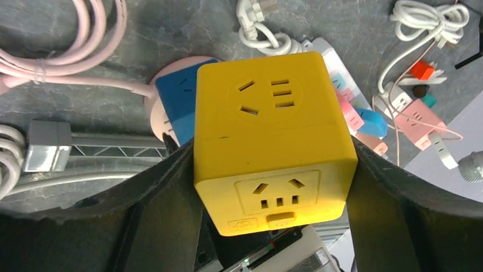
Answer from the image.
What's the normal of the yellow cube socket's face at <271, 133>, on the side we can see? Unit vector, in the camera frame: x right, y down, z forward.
x=-0.15, y=-0.48, z=-0.87
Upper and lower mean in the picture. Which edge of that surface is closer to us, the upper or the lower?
the lower edge
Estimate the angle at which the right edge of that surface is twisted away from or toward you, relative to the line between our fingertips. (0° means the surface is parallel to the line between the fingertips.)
3° toward me
